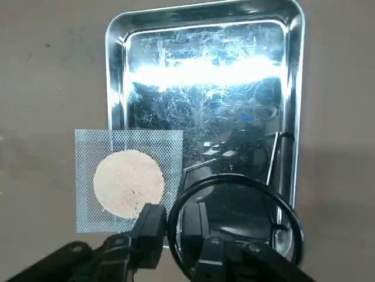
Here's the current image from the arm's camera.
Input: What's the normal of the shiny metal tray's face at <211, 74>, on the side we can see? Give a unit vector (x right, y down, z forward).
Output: (-0.27, 0.13, -0.96)
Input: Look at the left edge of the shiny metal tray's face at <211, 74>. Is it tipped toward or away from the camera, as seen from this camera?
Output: away from the camera
